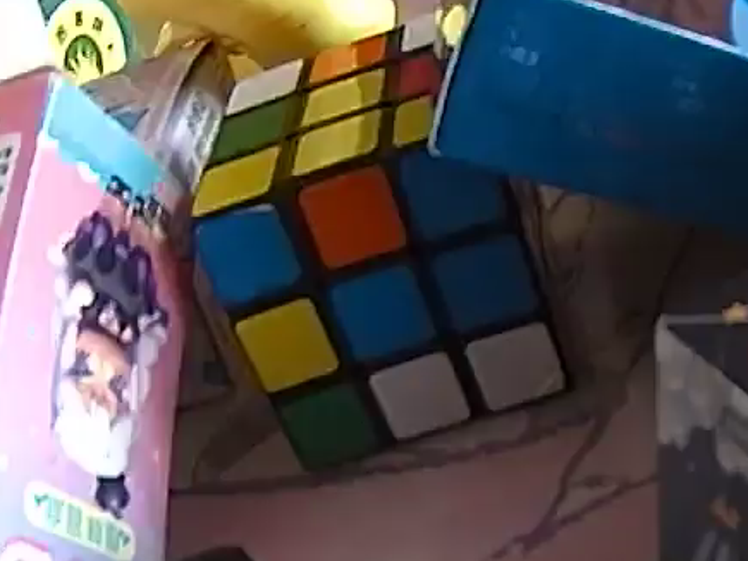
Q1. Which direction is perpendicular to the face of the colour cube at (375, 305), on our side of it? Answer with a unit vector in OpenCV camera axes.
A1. (-0.08, 0.52, -0.85)

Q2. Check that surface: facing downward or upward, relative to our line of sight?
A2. Downward.

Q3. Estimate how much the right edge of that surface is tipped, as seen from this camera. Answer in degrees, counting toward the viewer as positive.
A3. 5

